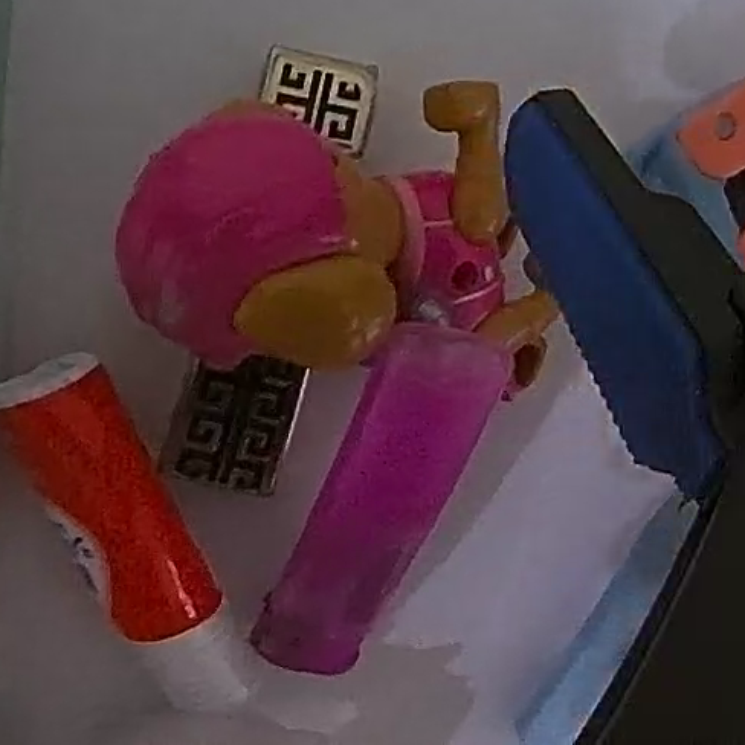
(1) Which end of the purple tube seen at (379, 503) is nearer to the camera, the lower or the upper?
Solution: Upper.
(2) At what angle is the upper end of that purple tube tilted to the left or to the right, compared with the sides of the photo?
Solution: 27 degrees right.
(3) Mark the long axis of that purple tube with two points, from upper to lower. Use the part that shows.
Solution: (460, 329) and (285, 669)
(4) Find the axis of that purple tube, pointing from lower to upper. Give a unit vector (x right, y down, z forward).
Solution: x=0.30, y=-0.80, z=-0.52
